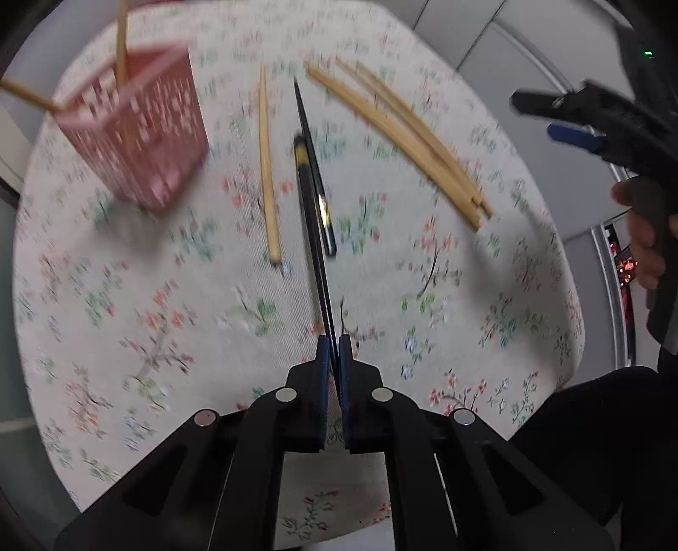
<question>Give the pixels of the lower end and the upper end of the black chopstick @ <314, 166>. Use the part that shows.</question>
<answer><333, 256> and <294, 78></answer>
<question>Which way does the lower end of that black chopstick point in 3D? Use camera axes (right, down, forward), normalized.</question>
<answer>[0.21, 0.95, -0.24]</answer>
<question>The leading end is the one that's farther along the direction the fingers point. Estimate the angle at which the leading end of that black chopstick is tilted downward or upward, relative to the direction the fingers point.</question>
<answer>upward by 61°</answer>
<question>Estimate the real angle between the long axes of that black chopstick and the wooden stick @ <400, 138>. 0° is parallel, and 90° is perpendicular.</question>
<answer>29°</answer>
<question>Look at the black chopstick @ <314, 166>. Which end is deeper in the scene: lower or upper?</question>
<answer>the upper end</answer>
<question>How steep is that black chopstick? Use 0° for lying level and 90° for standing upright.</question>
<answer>2°</answer>
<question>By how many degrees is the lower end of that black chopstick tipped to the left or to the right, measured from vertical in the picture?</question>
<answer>to the right by 13°</answer>
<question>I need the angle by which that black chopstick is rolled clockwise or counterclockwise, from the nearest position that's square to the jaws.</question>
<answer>counterclockwise by 13°</answer>
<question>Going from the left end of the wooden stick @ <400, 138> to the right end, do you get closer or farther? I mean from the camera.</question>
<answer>closer</answer>
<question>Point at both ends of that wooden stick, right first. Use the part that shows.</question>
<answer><482, 225> and <305, 67></answer>
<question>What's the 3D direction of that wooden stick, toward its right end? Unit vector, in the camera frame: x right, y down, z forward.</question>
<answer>[0.65, 0.76, -0.09]</answer>
